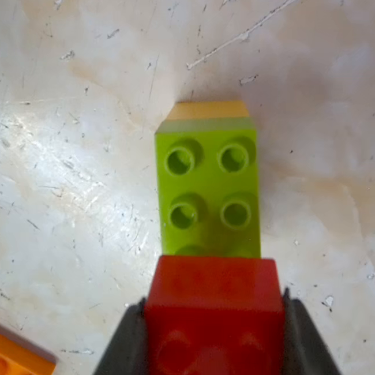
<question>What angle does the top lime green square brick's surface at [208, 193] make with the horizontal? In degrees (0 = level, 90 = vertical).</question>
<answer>3 degrees</answer>
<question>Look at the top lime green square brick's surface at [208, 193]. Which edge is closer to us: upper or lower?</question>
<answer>The upper edge</answer>
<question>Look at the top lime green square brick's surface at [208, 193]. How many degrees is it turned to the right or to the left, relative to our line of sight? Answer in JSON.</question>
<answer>{"direction": "left", "degrees": 1}</answer>
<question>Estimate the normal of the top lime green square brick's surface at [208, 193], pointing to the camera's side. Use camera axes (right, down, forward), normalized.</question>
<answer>(-0.08, 0.27, -0.96)</answer>
